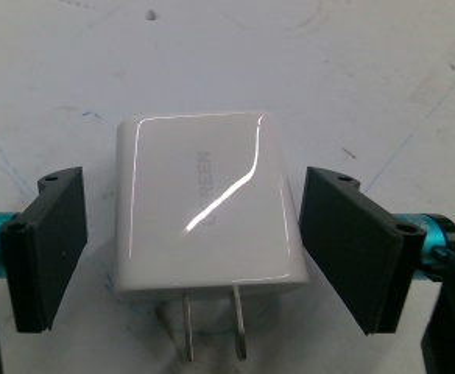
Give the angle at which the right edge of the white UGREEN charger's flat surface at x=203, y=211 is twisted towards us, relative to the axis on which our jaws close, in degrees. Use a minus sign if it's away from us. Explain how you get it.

Normal (right, down, forward): (0.13, -0.40, -0.91)
Line between the fingertips: (0.98, 0.00, 0.18)
Result: 2

